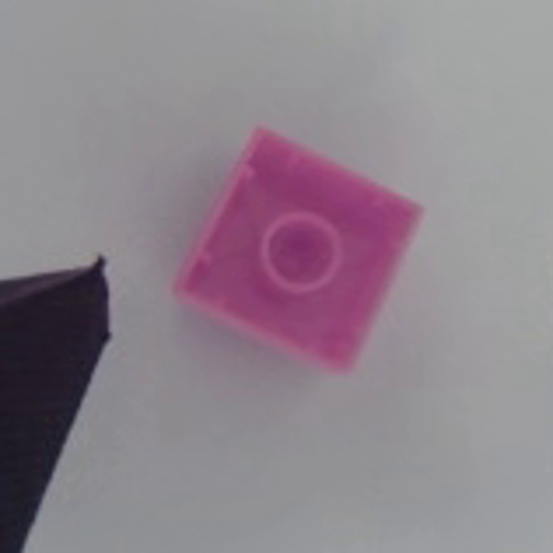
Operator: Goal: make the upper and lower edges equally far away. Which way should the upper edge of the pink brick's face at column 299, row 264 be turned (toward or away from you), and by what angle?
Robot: turn it 10° toward me
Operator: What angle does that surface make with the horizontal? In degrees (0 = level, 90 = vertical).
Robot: 7°
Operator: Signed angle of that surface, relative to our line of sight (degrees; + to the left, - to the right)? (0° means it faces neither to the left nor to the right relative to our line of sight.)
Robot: 0
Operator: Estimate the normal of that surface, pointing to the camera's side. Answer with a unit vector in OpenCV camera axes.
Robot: [-0.02, -0.16, -0.99]
